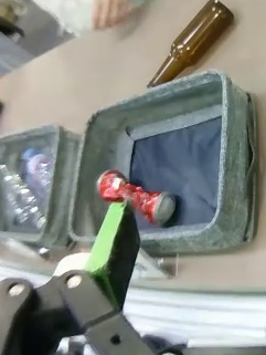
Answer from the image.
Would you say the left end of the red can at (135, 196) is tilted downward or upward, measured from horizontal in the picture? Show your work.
Ends: left (98, 178); right (173, 213)
Result: Upward
